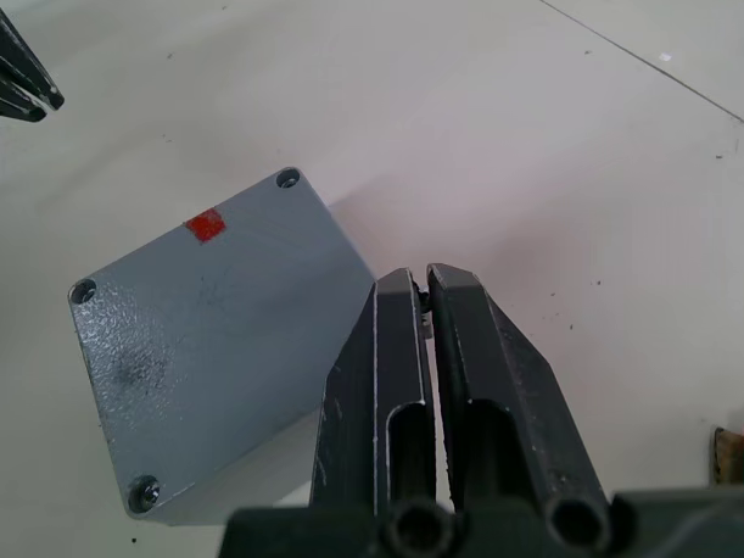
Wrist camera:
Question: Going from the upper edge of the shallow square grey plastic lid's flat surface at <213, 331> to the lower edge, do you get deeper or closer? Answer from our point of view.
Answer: Closer.

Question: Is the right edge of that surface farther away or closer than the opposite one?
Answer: Closer.

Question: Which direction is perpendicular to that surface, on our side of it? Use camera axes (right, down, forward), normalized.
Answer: x=-0.18, y=-0.48, z=-0.86

